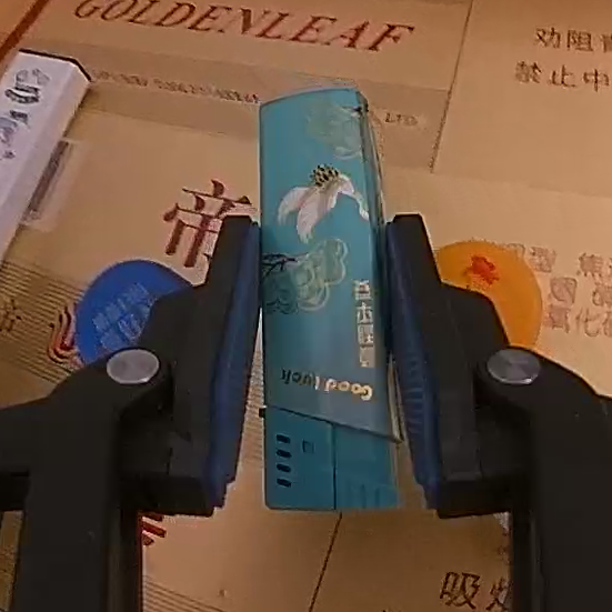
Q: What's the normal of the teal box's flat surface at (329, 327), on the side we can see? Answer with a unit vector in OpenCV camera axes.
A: [-0.23, -0.23, -0.94]
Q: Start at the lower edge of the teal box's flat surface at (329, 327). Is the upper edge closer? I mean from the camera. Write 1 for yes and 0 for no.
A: 0
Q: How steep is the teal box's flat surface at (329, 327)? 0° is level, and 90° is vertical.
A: 7 deg
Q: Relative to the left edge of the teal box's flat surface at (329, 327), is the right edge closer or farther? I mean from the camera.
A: closer
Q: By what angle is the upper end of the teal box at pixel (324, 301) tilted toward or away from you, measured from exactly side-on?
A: away by 16 deg
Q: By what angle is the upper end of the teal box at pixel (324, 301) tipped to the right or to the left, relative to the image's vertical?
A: left by 2 deg
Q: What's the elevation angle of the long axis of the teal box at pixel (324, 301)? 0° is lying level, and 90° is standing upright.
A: 7 deg
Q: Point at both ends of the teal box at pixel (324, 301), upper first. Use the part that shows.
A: (316, 88) and (333, 510)
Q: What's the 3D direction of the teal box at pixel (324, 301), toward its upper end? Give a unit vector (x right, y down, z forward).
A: [-0.03, -0.97, 0.24]
